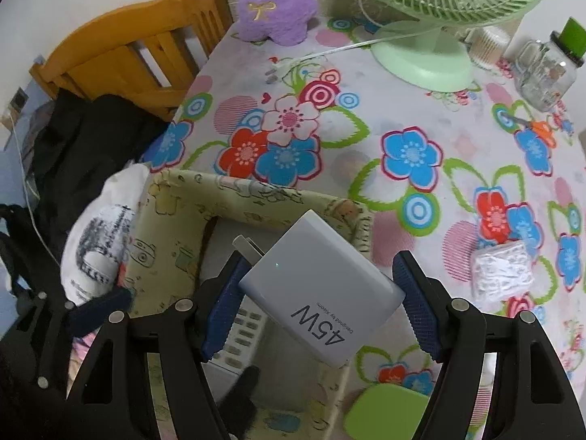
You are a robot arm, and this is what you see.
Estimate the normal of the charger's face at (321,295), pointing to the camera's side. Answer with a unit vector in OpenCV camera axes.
[-0.11, -0.19, -0.98]
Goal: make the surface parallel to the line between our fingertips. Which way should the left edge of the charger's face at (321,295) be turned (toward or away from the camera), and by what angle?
0°.
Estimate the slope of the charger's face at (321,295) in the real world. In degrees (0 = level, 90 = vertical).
4°.
